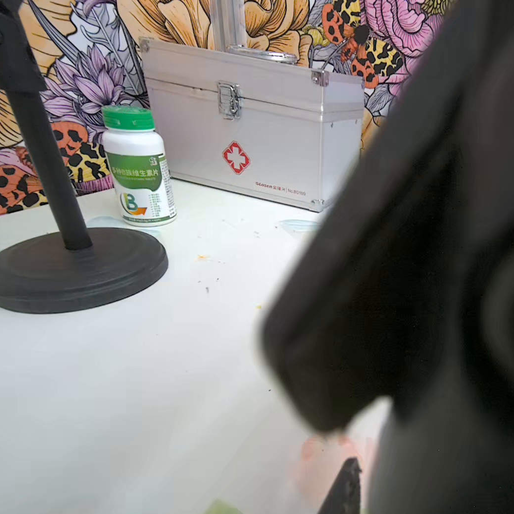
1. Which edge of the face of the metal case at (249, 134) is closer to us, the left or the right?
The right edge.
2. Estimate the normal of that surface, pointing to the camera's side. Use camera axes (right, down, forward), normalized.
x=-0.57, y=0.37, z=-0.74
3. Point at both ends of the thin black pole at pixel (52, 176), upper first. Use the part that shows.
(21, 91) and (80, 249)
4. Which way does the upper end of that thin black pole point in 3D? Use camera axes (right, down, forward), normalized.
x=-0.03, y=-0.85, z=-0.53
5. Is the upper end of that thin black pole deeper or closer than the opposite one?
Closer.
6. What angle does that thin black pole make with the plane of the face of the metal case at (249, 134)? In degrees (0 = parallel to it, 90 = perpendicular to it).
5 deg.
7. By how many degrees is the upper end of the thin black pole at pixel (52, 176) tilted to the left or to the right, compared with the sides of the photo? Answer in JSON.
{"direction": "left", "degrees": 20}
